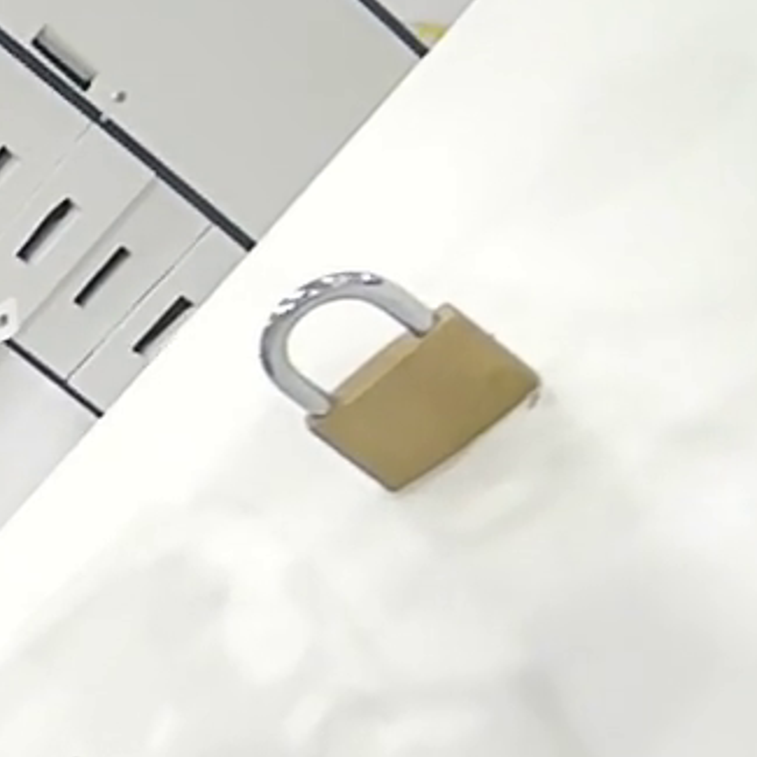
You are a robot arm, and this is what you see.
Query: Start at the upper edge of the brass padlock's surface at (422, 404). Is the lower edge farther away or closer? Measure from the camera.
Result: farther away
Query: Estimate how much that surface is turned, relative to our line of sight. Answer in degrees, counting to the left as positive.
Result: -10
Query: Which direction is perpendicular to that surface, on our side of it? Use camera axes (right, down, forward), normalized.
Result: x=0.14, y=0.41, z=-0.90
